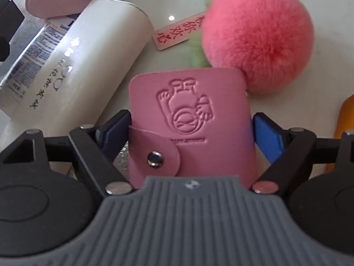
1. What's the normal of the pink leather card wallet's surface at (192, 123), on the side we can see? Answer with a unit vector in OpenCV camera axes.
[-0.04, -0.07, -1.00]
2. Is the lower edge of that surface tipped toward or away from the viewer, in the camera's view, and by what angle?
6° toward
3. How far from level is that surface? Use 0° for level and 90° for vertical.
5°
